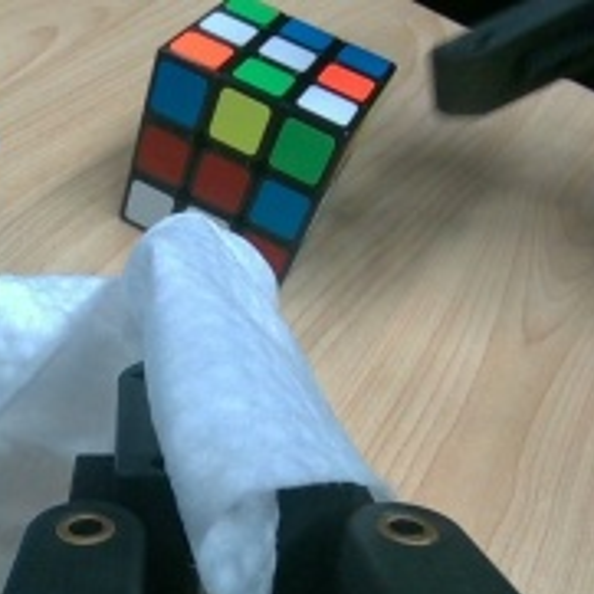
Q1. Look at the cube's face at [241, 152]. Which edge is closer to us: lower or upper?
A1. Upper.

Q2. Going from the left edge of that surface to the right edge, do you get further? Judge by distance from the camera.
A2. No.

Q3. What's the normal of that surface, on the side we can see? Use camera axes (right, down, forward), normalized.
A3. (-0.24, 0.55, -0.80)

